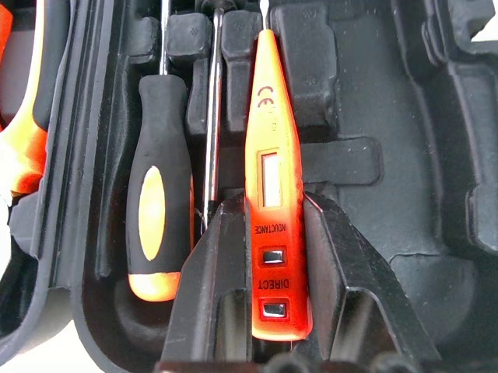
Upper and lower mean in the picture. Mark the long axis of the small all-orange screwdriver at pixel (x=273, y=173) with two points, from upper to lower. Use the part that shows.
(x=264, y=0) and (x=281, y=340)
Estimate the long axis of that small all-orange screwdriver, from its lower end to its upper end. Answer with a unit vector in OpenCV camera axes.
(-0.02, -0.95, 0.31)
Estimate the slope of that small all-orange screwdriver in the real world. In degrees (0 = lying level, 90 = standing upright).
5°
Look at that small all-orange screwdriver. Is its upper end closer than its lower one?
no
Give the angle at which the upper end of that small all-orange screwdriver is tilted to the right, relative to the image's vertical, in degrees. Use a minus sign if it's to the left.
-3
